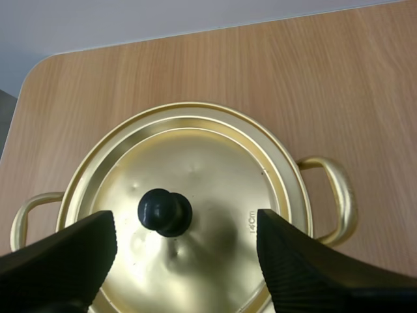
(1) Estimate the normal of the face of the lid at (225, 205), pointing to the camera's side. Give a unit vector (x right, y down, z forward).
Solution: (-0.24, -0.31, -0.92)
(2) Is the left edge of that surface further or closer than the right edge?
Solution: Further
